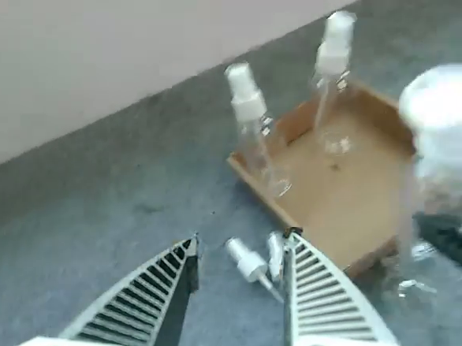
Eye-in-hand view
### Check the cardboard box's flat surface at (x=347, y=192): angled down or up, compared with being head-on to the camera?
up

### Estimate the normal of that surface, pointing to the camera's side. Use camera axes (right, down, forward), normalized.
x=-0.25, y=-0.52, z=-0.81

